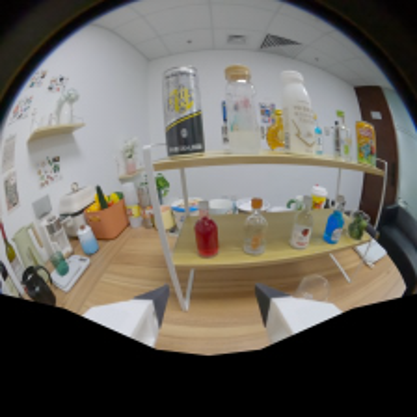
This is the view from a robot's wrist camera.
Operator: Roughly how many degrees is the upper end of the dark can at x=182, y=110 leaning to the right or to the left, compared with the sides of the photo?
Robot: 4° to the left.
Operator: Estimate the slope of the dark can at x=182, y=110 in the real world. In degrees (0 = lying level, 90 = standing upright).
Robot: 90°.
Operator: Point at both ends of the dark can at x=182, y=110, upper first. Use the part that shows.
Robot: x=180, y=68 and x=185, y=154
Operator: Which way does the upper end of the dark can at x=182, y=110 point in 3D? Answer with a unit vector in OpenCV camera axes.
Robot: (-0.07, -0.92, -0.38)
